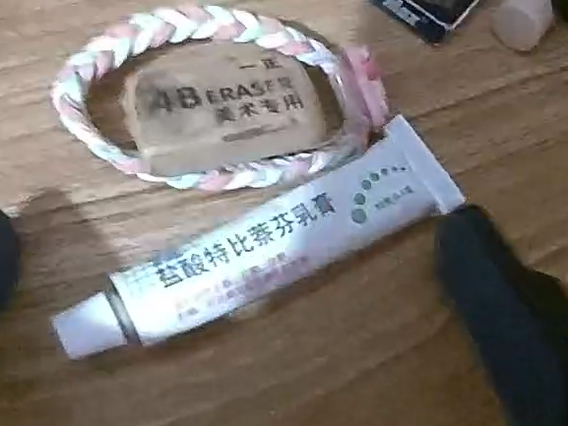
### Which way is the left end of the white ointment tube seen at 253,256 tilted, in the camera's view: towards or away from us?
towards

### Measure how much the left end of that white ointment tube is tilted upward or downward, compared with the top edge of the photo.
27° down

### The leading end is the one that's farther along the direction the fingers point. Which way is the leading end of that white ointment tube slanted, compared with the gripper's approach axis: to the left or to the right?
right

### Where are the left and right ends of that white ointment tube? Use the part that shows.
61,345 and 437,152

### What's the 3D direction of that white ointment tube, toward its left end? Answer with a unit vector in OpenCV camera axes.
x=-0.85, y=0.44, z=-0.29

